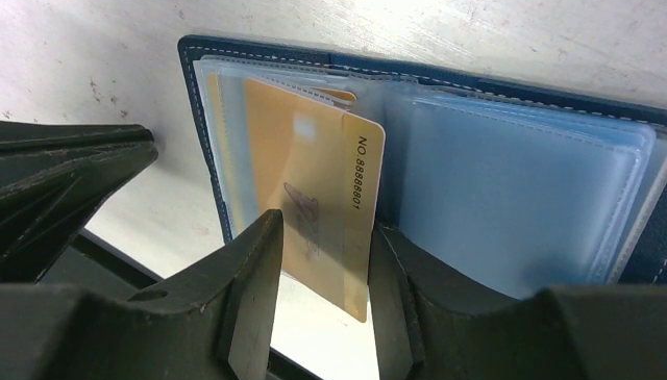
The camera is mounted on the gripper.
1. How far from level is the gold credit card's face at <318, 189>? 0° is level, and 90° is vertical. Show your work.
Normal (right, down, forward): (-0.61, 0.47, -0.64)
Up: (-0.41, 0.55, -0.73)
Result: 13°
